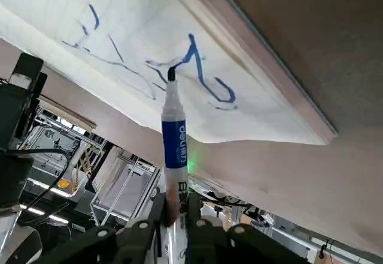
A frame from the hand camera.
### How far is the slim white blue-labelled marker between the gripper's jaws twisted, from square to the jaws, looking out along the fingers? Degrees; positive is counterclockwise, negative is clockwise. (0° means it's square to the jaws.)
1

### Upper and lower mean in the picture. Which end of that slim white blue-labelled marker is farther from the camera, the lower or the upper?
Lower

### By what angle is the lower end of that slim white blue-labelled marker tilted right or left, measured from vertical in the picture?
3° right

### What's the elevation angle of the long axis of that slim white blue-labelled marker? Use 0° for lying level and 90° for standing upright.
50°

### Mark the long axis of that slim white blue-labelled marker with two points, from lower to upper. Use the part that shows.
(181, 263) and (171, 67)

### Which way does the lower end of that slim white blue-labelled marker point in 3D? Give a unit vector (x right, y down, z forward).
[0.03, 0.97, 0.24]

